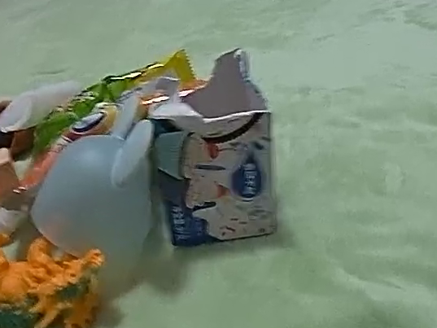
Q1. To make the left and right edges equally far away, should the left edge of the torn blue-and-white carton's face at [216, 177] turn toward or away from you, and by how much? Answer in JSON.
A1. {"turn": "away", "degrees": 3}

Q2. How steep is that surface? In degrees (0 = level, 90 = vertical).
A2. 85 deg

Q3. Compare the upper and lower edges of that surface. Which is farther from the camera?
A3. Lower

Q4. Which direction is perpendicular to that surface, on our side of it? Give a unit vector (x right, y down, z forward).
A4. (0.06, 0.44, -0.90)

